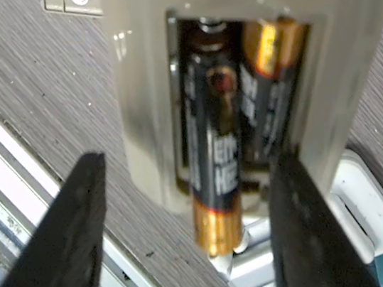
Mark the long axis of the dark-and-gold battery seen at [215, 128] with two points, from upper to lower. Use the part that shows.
[214, 20] and [215, 256]
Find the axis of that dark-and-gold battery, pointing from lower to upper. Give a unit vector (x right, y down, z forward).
[-0.02, -0.67, -0.74]
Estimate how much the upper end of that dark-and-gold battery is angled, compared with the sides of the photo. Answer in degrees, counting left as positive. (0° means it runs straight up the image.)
0
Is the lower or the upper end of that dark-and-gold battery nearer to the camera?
upper
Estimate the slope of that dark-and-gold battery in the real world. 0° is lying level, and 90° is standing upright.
6 degrees
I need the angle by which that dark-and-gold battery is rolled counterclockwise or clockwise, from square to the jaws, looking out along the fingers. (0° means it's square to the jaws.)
1 degree counterclockwise
